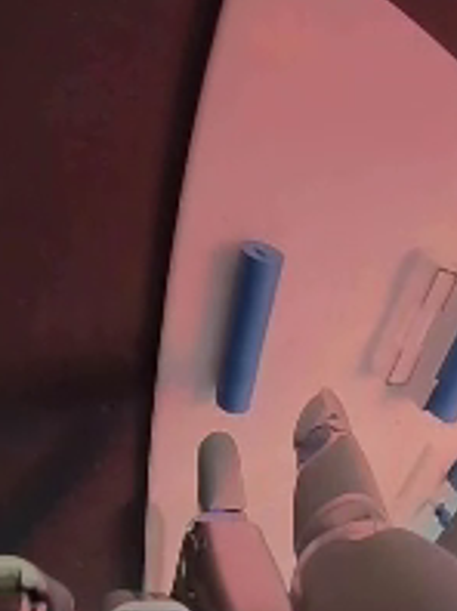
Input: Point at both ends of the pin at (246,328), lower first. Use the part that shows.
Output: (230,412) and (264,243)
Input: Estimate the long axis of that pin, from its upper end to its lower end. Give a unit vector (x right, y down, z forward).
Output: x=-0.19, y=0.89, z=0.42
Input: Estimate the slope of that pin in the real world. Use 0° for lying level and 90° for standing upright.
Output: 0 degrees
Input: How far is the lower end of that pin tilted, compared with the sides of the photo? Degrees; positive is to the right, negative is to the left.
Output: -11
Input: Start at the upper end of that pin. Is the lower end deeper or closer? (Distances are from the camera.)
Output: deeper
